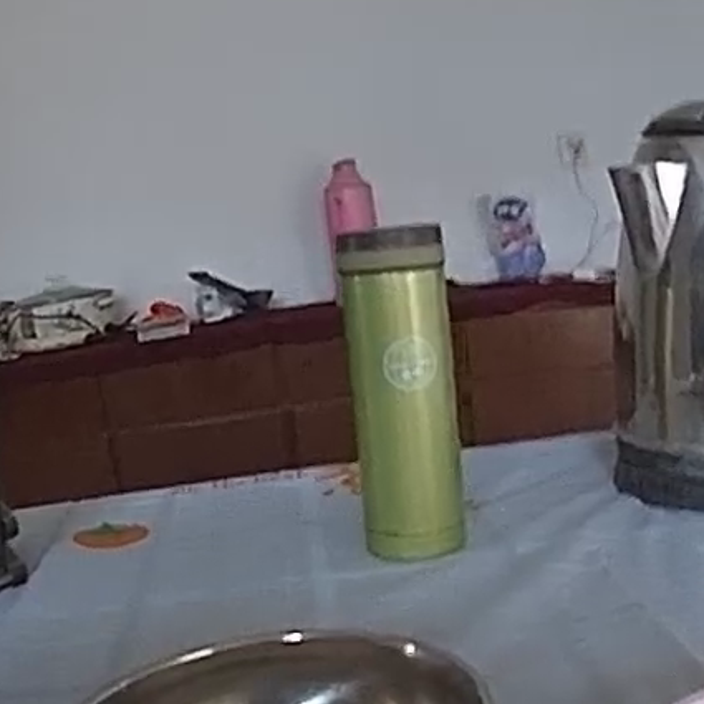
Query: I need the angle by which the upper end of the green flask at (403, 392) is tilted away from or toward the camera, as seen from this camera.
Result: 8° toward
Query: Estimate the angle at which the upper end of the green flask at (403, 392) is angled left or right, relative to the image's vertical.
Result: 6° left
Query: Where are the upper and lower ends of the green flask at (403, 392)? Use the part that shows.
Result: (384, 226) and (419, 559)
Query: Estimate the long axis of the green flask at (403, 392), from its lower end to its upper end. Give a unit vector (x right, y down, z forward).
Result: (-0.11, -0.99, -0.09)
